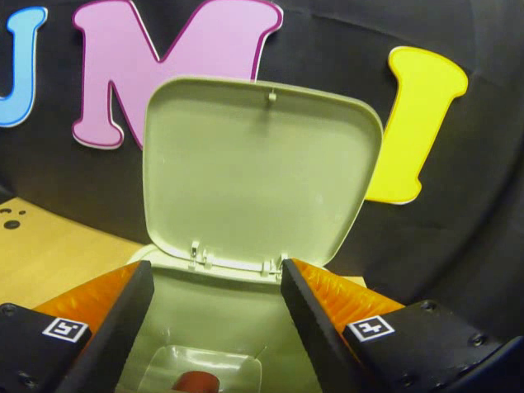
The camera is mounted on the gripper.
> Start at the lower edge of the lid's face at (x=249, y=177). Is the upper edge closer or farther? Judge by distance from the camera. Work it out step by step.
Normal (right, down, forward): [0.00, 0.48, -0.88]
Result: Closer
